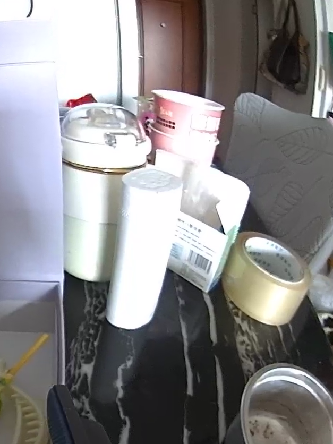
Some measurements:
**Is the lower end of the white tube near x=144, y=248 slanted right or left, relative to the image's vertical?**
Left

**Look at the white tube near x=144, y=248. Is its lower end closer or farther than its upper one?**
Farther

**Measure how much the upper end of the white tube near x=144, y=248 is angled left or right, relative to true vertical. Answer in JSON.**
{"direction": "left", "degrees": 2}

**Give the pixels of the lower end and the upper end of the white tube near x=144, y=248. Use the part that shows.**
x=125, y=329 and x=157, y=168

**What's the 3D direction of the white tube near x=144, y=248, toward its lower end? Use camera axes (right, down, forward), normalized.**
x=-0.20, y=0.87, z=0.45

